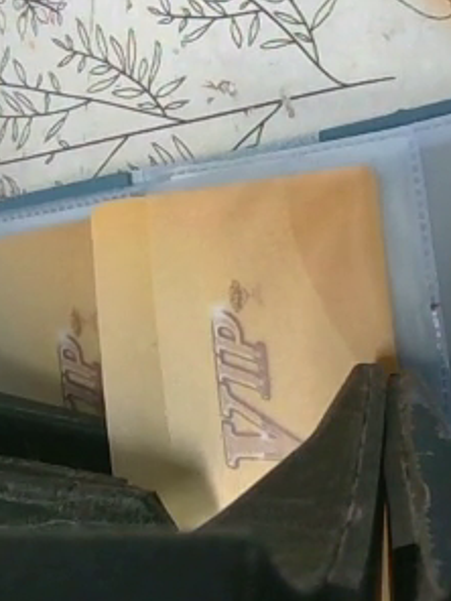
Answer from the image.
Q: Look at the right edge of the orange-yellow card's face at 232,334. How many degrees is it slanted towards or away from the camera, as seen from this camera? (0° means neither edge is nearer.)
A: towards the camera by 22 deg
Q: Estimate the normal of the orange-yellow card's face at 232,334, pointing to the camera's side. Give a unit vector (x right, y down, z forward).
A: [-0.39, -0.01, -0.92]
